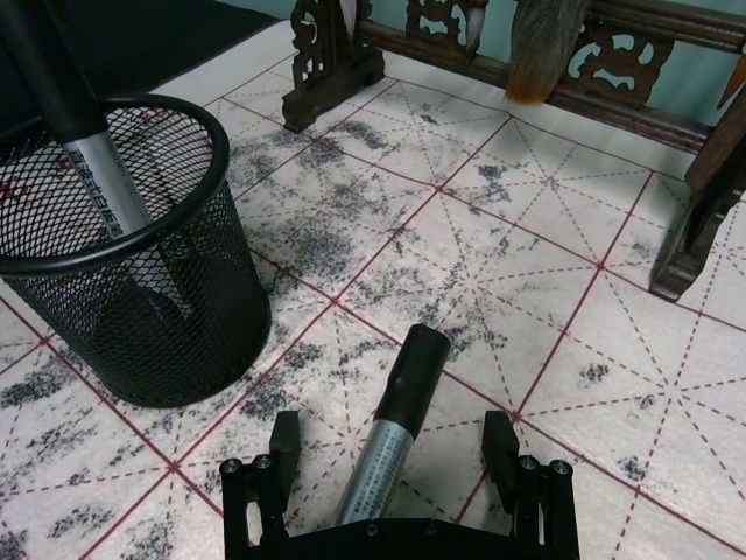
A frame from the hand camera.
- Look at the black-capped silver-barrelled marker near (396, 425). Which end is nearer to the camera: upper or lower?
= Lower
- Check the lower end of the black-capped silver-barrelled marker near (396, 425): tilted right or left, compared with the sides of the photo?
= Left
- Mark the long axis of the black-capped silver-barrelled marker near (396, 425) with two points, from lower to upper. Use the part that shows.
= (353, 532) and (433, 329)
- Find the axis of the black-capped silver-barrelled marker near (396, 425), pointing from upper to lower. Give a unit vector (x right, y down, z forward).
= [-0.39, 0.76, -0.52]
